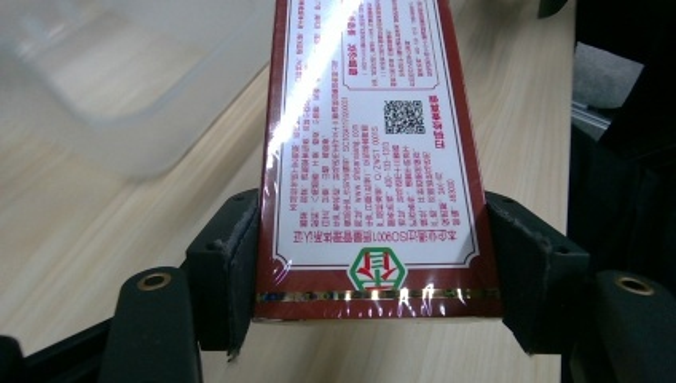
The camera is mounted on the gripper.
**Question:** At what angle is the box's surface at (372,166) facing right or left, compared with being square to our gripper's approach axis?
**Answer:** 1° right

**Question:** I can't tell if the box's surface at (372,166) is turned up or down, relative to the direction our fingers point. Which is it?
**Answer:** up

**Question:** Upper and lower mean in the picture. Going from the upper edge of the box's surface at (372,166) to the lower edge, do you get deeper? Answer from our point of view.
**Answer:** no

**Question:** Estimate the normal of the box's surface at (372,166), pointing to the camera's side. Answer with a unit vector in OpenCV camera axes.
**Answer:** x=0.01, y=-0.38, z=-0.93

